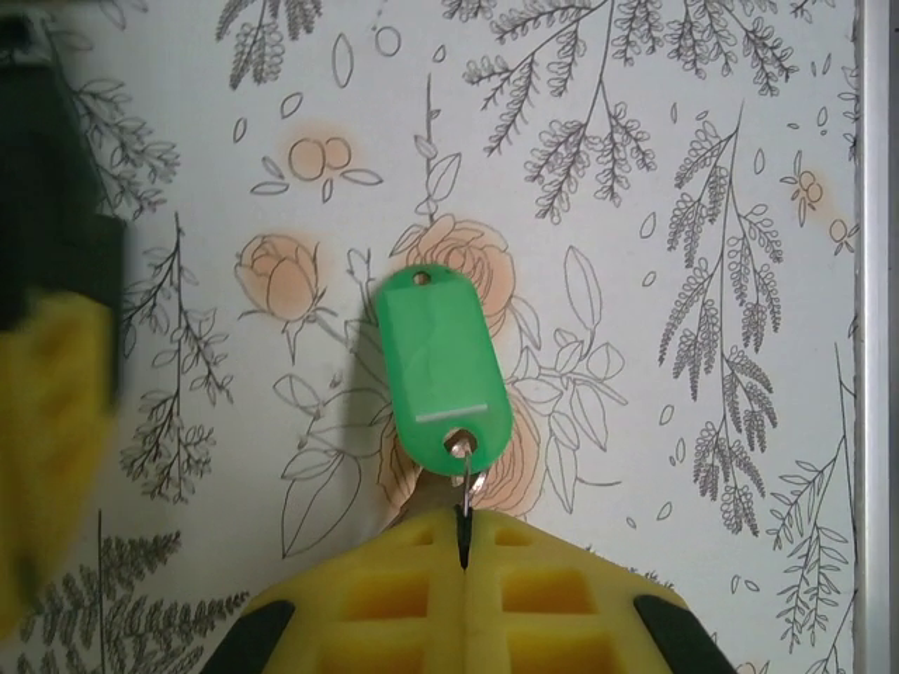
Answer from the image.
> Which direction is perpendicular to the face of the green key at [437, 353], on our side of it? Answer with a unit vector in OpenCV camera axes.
(0.02, -0.32, -0.95)
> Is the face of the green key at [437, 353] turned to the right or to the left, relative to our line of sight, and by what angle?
0 degrees
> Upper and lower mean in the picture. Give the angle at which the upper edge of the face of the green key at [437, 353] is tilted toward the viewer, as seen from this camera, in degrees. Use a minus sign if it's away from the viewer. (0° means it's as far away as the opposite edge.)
-17
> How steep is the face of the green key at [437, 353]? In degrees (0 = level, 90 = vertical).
23 degrees
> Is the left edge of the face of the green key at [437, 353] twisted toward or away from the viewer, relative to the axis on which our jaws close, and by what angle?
toward the viewer by 3 degrees
